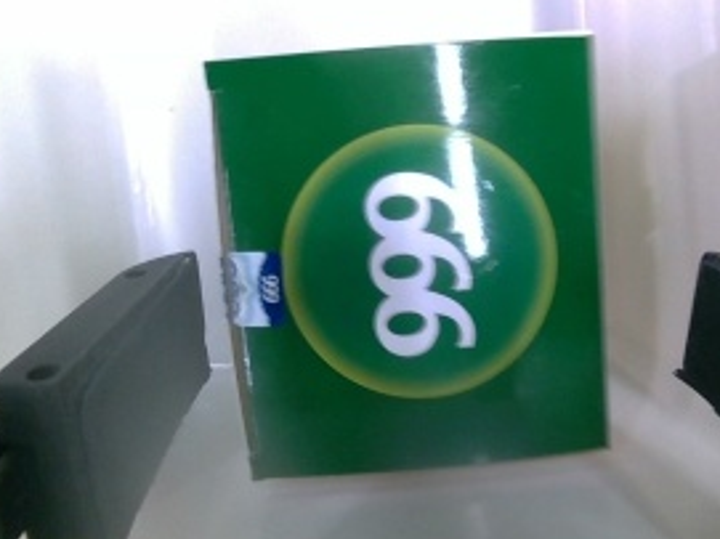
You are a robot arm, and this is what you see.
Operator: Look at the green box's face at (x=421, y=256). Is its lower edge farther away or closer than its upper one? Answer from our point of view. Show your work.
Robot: Normal (right, down, forward): [-0.04, 0.16, -0.99]
Result: farther away
